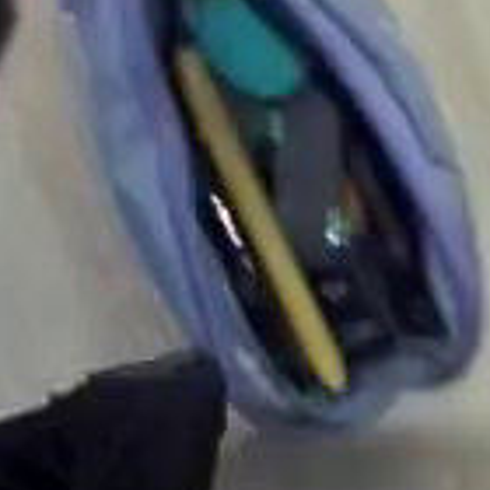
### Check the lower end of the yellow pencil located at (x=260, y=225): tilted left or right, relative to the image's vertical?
Right.

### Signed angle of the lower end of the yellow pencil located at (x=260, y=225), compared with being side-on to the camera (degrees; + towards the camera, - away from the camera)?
1

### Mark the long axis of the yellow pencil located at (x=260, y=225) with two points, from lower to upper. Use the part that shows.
(x=340, y=392) and (x=178, y=51)

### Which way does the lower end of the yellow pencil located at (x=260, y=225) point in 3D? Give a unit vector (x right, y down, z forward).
x=0.42, y=0.91, z=0.00

